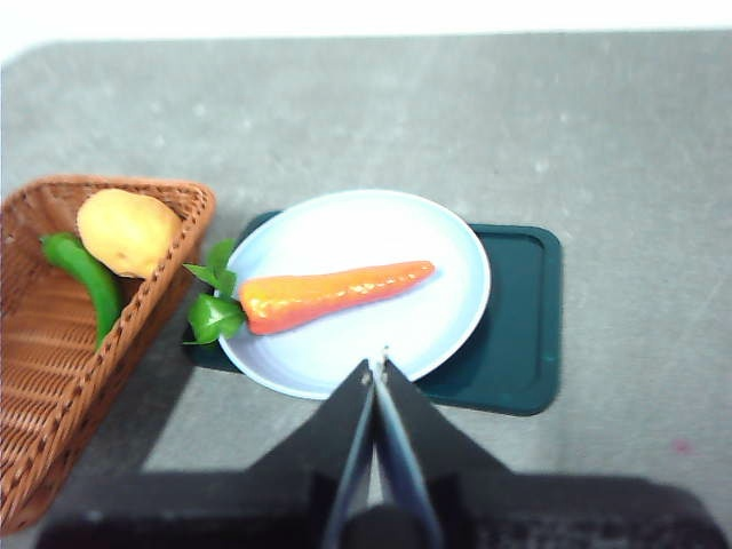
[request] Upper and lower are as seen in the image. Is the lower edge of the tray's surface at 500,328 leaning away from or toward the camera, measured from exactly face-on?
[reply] toward the camera
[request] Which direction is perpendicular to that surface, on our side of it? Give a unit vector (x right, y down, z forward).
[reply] [-0.15, -0.68, -0.72]
